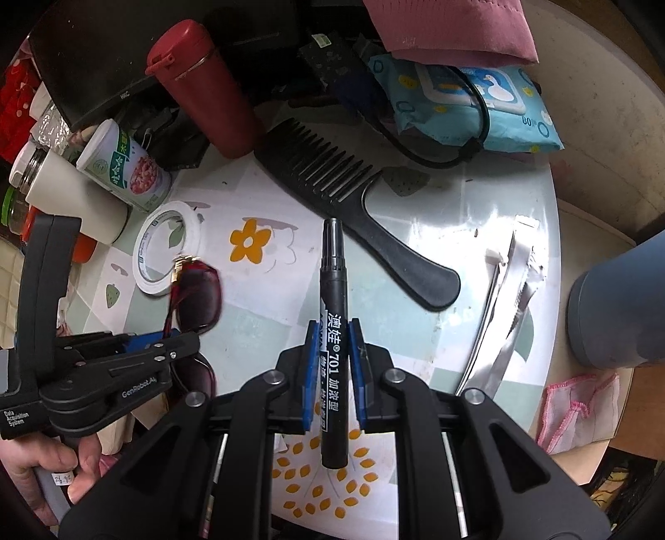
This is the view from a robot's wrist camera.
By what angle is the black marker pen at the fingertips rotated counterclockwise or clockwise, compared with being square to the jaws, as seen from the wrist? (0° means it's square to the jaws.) CCW by 1 degree.
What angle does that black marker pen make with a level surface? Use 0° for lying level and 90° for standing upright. 3 degrees.
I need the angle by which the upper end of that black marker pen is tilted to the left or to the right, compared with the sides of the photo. Left by 1 degree.
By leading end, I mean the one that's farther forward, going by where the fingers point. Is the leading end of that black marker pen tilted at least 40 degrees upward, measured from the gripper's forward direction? Yes.
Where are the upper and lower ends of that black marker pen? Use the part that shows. <332, 218> and <335, 468>
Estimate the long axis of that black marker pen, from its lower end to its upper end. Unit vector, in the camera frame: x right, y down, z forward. x=-0.01, y=-0.97, z=0.23
